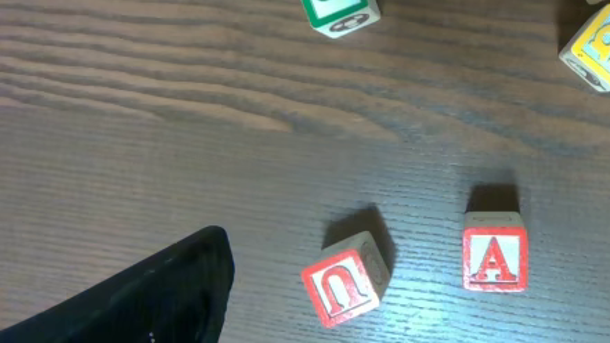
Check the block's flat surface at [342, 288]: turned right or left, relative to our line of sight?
Left.
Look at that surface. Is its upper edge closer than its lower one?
Yes.
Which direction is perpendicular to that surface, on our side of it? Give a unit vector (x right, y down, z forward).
x=-0.34, y=0.16, z=-0.93
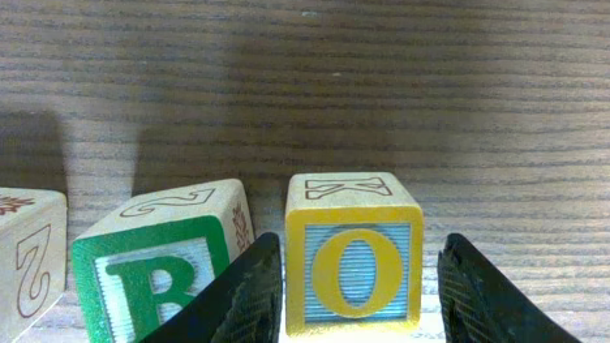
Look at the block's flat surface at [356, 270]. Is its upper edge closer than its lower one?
Yes.
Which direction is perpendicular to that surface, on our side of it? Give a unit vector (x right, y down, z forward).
x=-0.02, y=0.17, z=-0.99
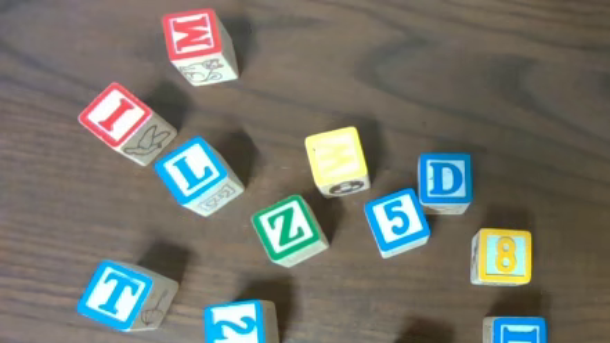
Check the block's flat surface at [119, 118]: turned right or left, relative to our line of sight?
Left.
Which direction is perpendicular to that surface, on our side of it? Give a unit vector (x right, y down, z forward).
x=-0.18, y=-0.31, z=-0.93
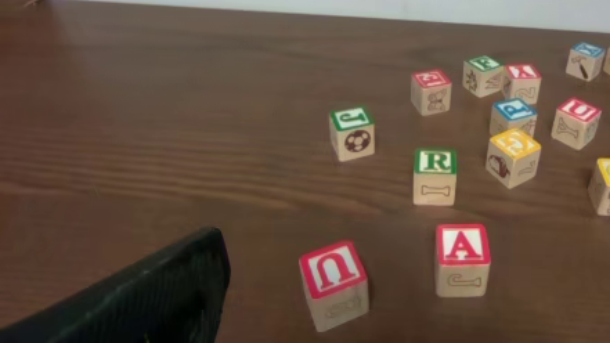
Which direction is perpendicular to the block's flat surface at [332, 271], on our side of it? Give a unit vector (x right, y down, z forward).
x=-0.10, y=-0.75, z=-0.65
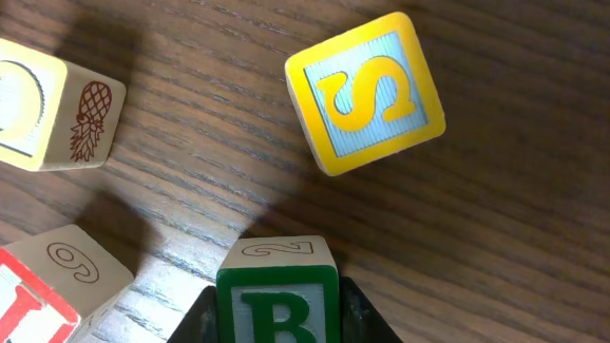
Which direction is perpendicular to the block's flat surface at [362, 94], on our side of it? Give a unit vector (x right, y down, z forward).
x=0.01, y=0.05, z=-1.00
